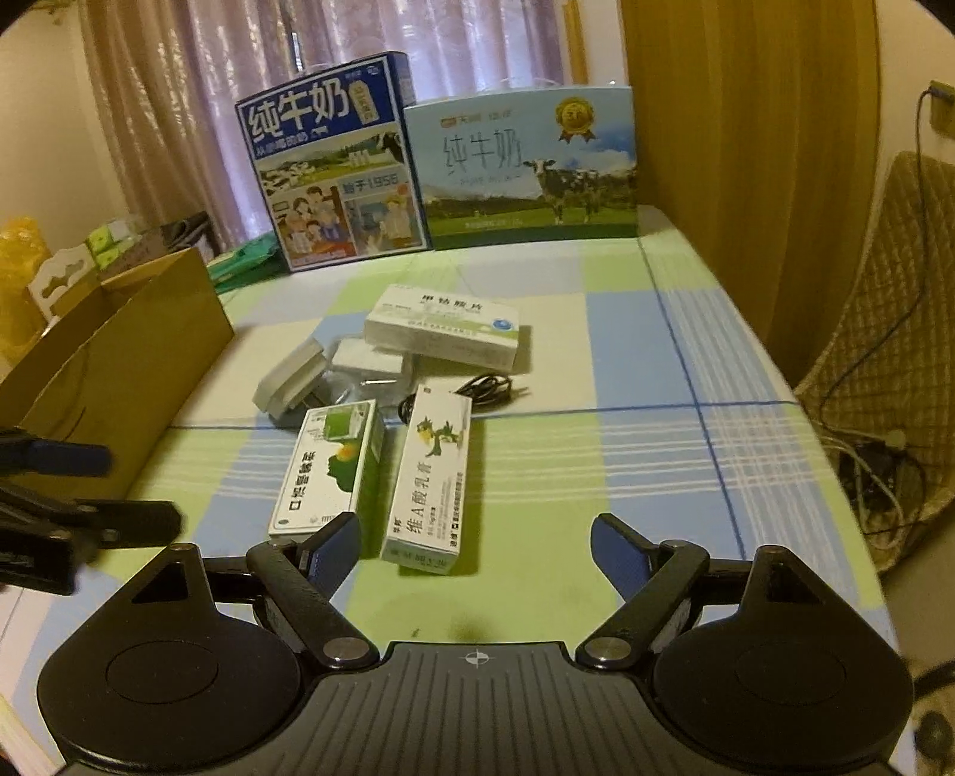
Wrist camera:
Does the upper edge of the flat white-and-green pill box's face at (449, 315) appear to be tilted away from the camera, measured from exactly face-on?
yep
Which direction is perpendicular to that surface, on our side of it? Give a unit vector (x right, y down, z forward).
(0.14, -0.76, -0.64)
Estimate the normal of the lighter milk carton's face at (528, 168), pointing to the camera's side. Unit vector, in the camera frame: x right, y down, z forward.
(-0.11, 0.65, -0.75)
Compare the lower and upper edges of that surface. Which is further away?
lower
